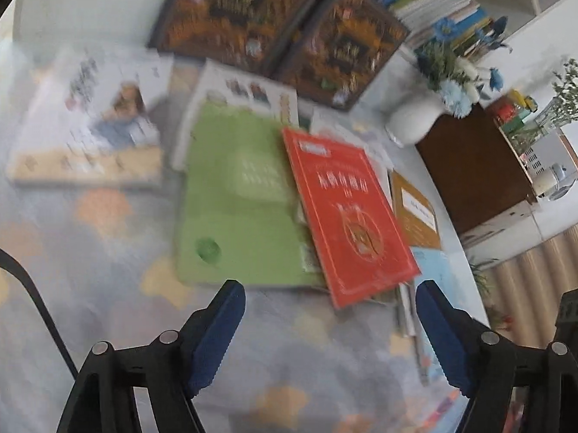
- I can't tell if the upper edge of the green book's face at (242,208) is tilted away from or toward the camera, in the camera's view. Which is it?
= Away.
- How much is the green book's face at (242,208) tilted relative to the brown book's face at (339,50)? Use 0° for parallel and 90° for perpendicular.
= 78°.
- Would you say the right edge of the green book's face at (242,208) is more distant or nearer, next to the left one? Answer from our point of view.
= More distant.
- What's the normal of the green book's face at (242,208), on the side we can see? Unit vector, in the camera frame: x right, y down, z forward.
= [0.43, -0.44, -0.79]
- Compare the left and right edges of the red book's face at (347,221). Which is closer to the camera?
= Left.
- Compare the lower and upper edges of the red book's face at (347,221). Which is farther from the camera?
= Upper.
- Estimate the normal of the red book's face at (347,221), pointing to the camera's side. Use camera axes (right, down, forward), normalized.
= [0.51, -0.44, -0.74]
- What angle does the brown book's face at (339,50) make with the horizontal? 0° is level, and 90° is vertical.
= 76°.
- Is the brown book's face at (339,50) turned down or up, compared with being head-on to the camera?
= Down.
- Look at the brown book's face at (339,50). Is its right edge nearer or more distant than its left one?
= More distant.
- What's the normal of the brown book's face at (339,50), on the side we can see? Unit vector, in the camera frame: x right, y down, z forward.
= [0.36, 0.78, -0.51]
